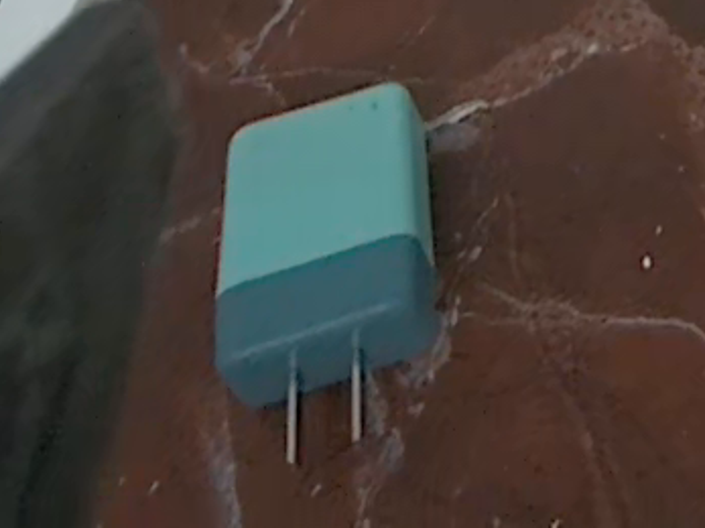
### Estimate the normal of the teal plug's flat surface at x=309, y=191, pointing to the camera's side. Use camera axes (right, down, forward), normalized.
[-0.25, -0.37, -0.89]

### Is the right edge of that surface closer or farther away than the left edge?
Closer.

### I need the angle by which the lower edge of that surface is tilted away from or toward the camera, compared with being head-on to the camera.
Toward by 25 degrees.

